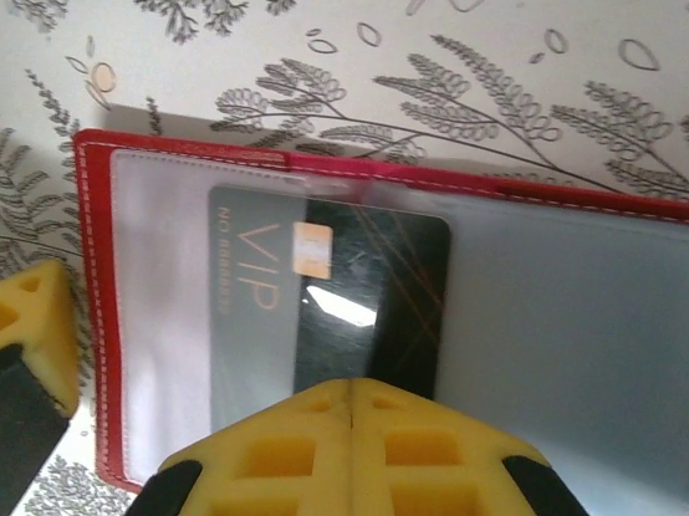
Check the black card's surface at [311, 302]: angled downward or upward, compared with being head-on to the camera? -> Down.
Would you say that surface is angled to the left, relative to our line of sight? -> Yes.
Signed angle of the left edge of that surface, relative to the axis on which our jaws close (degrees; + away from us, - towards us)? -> 22
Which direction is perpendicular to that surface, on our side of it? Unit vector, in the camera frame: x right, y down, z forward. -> [-0.38, 0.28, -0.88]
